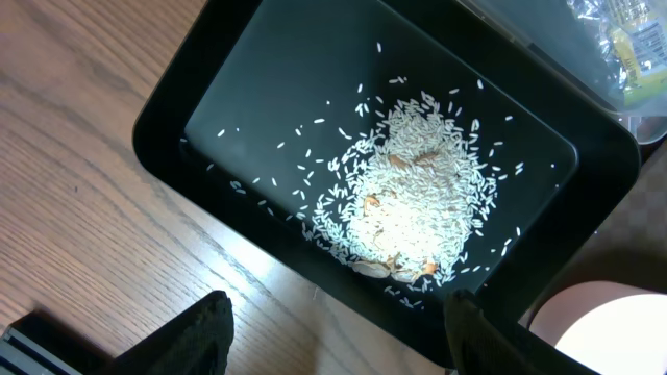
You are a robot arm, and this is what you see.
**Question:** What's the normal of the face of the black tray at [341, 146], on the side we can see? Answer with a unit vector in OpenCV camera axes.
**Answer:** (-0.04, 0.14, -0.99)

